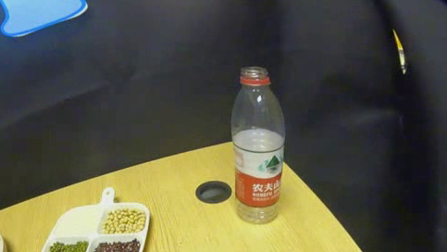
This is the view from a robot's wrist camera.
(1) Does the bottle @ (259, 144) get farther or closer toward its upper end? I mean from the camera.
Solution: Closer.
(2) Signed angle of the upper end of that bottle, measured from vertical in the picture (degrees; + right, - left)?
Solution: 0
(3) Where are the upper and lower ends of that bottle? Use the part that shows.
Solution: (255, 66) and (255, 222)
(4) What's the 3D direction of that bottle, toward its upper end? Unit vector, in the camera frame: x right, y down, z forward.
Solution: (-0.03, -0.98, -0.22)
